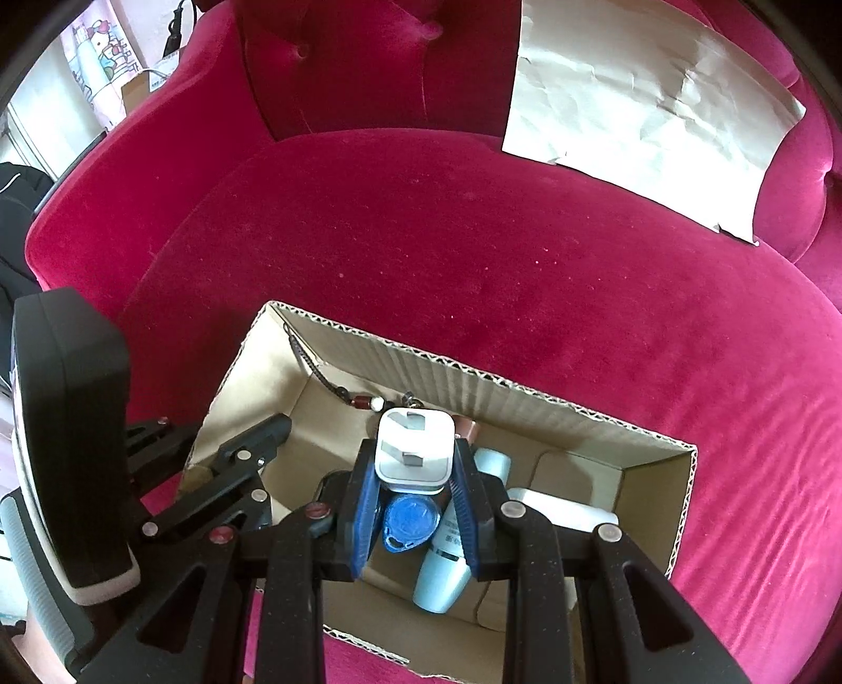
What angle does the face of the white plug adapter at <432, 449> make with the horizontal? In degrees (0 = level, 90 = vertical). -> 3°
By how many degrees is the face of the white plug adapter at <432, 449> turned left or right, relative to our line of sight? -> 2° left
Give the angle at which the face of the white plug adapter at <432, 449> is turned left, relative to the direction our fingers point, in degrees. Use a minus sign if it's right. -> 6
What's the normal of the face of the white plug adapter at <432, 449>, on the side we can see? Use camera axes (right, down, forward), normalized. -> [-0.06, -0.44, -0.89]
